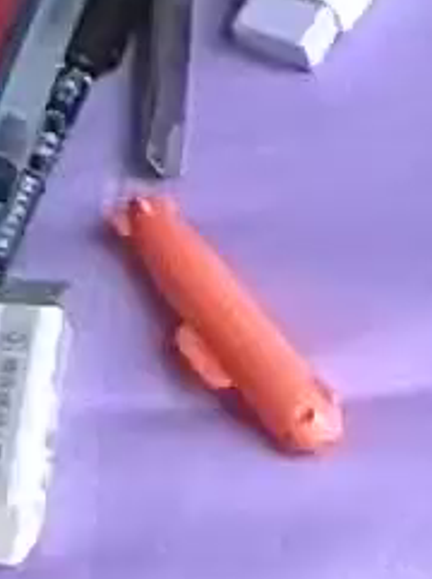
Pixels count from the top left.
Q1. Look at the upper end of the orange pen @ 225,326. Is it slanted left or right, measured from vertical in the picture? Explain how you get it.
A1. Ends: upper 126,198; lower 326,451
Result: Left.

